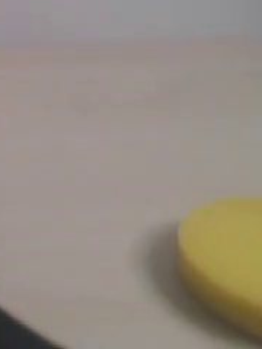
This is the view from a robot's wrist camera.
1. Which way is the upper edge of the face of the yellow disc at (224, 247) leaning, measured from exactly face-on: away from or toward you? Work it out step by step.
Normal (right, down, forward): [0.10, -0.85, -0.53]
Result: away
